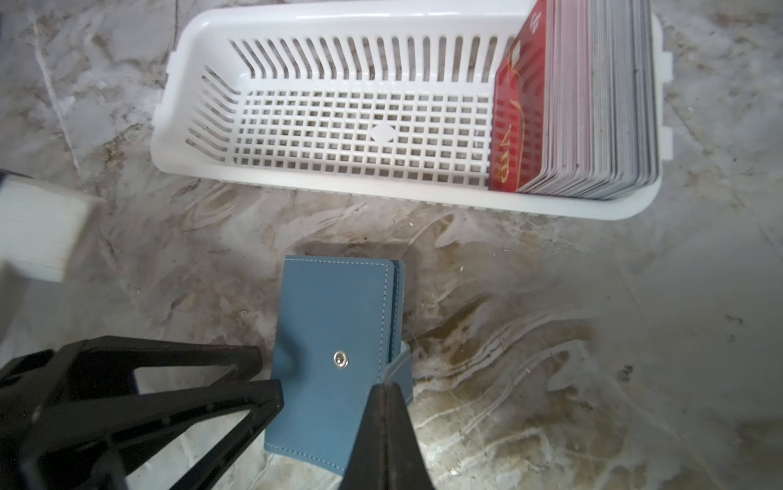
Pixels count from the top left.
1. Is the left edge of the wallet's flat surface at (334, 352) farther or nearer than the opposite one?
farther
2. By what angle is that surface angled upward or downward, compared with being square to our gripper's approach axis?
37° up
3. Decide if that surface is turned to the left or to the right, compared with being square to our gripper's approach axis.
left
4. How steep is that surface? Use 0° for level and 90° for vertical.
8°
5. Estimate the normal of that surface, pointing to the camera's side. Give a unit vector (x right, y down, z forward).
x=-0.28, y=-0.16, z=-0.95
